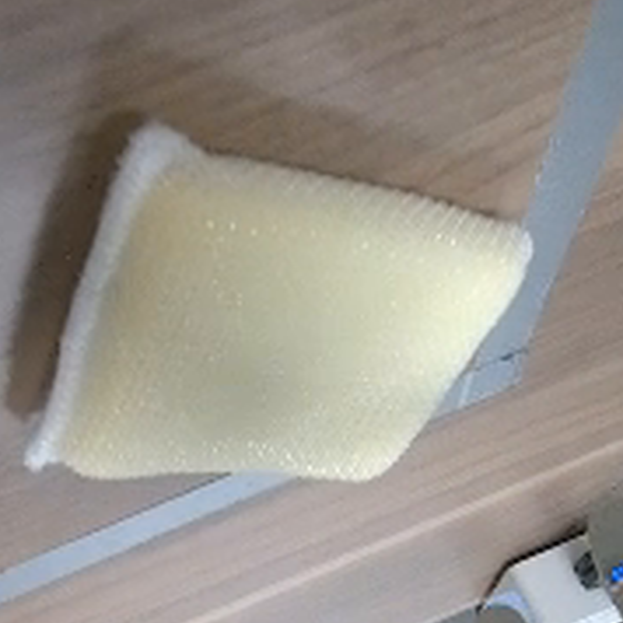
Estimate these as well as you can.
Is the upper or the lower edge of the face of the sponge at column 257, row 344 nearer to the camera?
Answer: the upper edge
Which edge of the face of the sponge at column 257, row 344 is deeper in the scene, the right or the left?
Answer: the right edge
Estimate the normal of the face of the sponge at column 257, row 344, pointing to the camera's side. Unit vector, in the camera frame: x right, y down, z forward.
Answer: (0.39, 0.61, -0.69)
